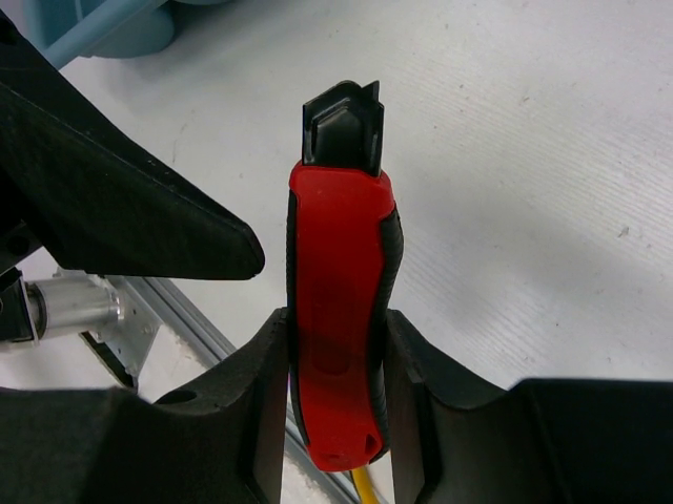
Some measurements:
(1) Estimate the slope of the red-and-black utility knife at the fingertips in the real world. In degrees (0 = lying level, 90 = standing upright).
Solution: 19°
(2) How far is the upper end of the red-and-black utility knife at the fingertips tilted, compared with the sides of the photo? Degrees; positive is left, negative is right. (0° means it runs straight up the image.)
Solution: 1
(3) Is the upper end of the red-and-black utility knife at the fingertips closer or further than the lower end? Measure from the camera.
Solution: closer
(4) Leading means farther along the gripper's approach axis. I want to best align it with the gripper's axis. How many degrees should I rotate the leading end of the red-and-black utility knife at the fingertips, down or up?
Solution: turn it 67° down
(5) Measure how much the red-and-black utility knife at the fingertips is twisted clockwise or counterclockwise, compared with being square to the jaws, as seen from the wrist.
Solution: 1° counterclockwise
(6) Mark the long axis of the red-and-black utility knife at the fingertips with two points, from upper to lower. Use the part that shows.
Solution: [335, 81] and [343, 470]
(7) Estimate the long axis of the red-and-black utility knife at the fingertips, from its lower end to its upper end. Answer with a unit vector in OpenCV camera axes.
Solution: x=-0.02, y=-0.91, z=-0.42
